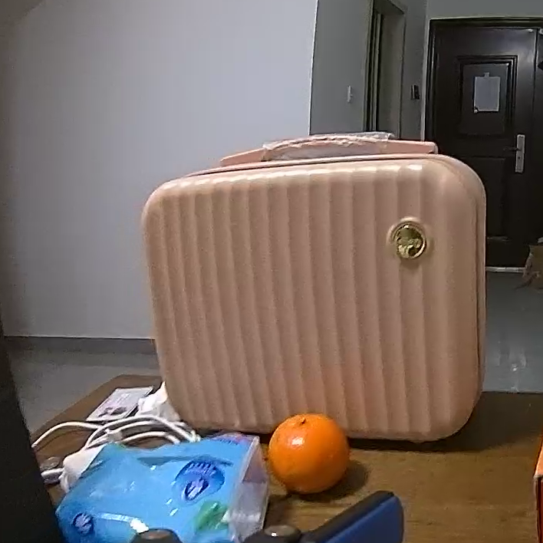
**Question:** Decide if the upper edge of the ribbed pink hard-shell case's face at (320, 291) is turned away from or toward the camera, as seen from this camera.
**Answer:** Toward.

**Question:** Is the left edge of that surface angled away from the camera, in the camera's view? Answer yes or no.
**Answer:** Yes.

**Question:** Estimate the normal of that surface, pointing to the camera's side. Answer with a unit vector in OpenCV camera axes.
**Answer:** x=-0.42, y=0.20, z=-0.88

